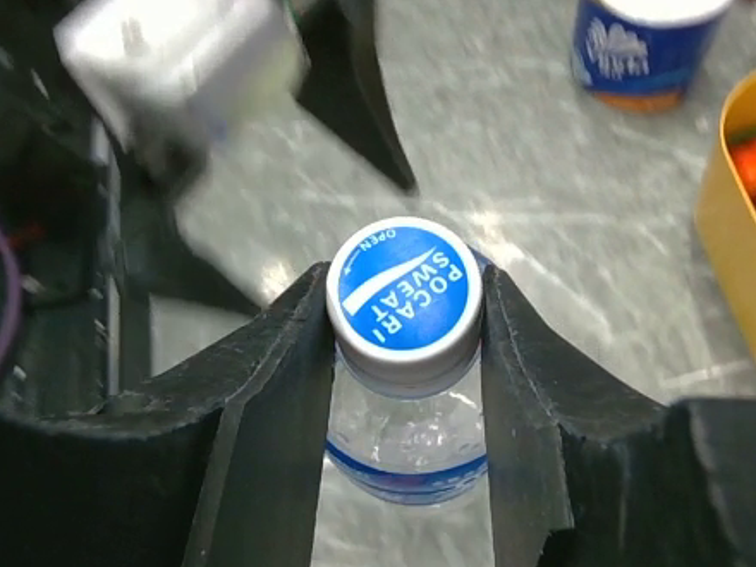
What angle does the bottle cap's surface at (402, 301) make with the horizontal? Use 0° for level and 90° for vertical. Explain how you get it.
Normal (right, down, forward): [-0.10, -0.38, -0.92]
Up: [-0.15, -0.34, -0.93]
Result: 4°

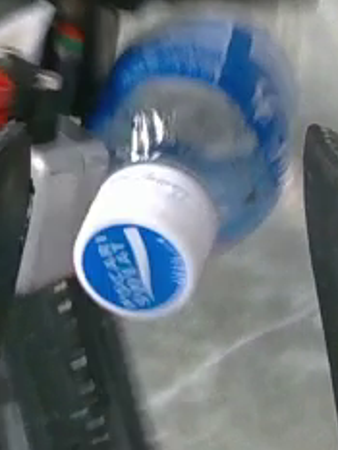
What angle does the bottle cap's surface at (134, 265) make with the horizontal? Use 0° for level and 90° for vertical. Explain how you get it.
Normal (right, down, forward): [-0.23, 0.48, -0.85]
Up: [-0.45, 0.00, -0.89]
Result: 31°

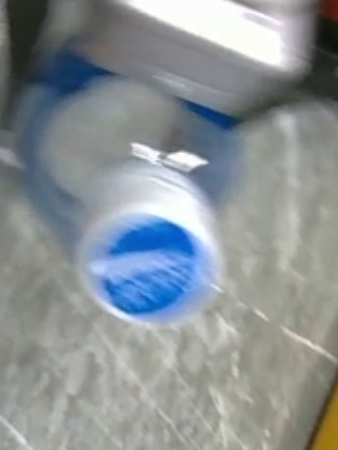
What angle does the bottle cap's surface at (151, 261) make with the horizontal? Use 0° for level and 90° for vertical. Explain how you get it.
Normal (right, down, forward): [0.13, 0.35, -0.93]
Up: [0.49, 0.06, -0.87]
Result: 27°

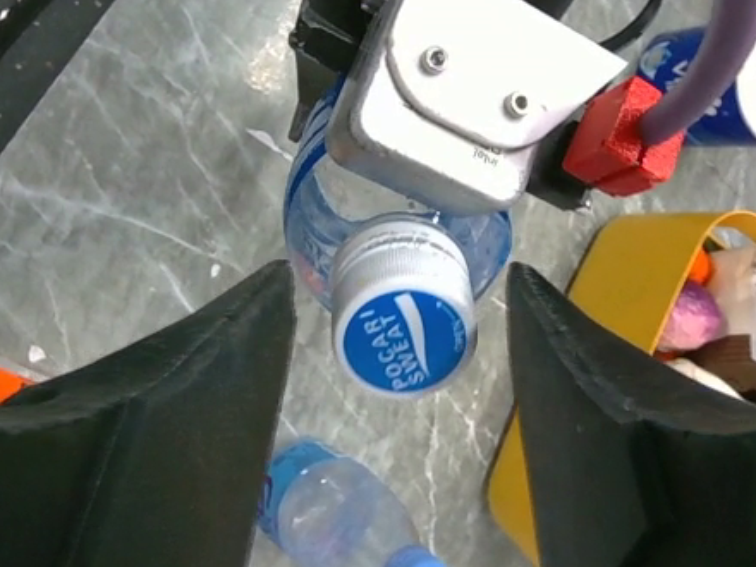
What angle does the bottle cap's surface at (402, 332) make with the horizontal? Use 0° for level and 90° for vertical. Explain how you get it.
Normal (right, down, forward): [0.04, 0.43, -0.90]
Up: [0.44, 0.18, -0.88]
Result: 27°

